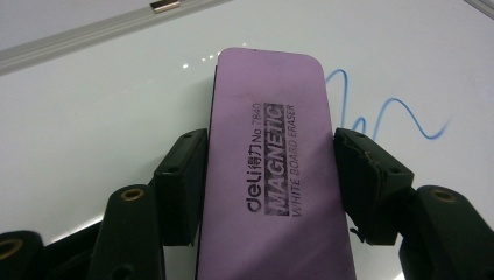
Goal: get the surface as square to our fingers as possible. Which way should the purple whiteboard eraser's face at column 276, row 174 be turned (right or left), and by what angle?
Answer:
Turn it left by 10°.
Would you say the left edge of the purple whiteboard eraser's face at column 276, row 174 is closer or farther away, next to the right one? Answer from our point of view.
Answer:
Closer.
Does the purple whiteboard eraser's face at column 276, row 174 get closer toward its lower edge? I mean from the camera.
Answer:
Yes.
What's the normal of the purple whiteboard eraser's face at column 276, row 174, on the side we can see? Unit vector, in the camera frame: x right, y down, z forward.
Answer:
(0.12, -0.43, -0.89)
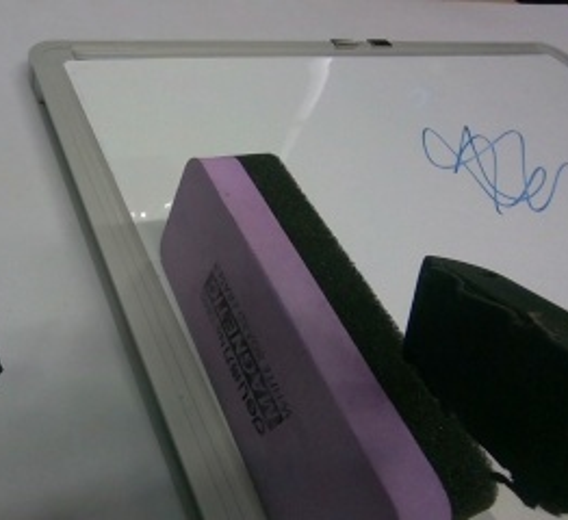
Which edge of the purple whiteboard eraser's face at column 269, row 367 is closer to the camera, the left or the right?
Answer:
The right edge.
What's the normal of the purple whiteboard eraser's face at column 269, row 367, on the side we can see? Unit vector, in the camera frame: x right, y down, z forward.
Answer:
(-0.77, 0.09, -0.64)
